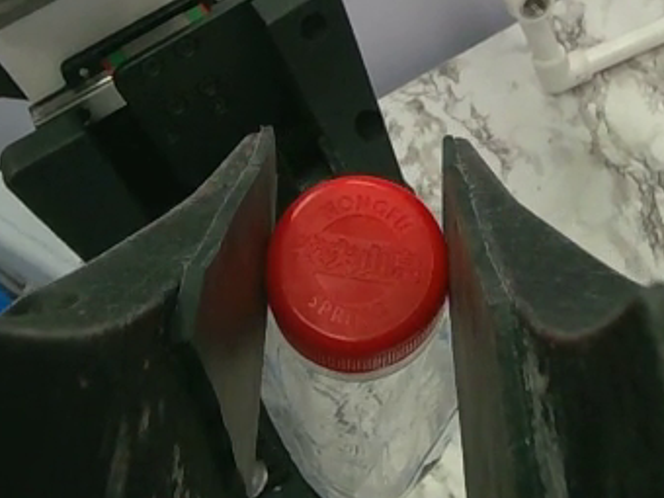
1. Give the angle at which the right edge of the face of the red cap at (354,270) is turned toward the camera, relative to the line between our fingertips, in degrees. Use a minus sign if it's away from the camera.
1
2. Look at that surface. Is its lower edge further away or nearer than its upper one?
Nearer.
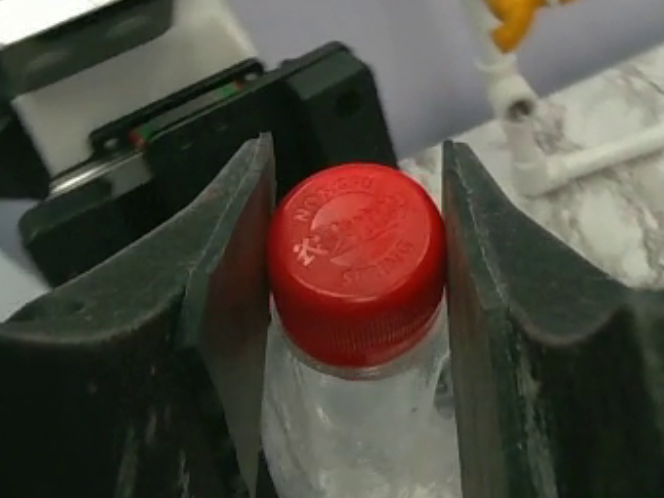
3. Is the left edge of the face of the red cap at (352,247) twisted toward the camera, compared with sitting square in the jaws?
No.
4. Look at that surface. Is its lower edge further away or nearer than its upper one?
Nearer.
